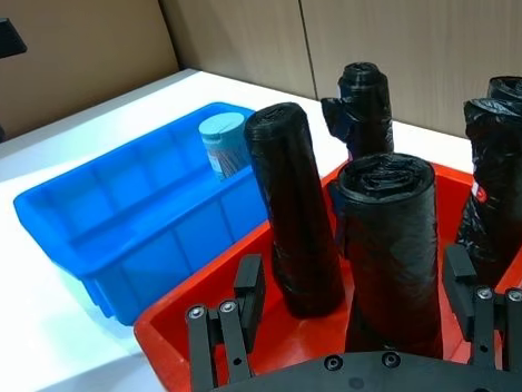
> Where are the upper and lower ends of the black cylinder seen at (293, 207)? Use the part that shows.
(269, 106) and (319, 316)
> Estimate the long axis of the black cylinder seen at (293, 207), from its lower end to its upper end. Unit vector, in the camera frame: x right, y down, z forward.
x=-0.23, y=-0.82, z=-0.53
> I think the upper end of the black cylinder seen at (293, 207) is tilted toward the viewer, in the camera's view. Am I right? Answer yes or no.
Yes.
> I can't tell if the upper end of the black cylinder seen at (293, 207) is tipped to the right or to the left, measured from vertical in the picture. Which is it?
To the left.
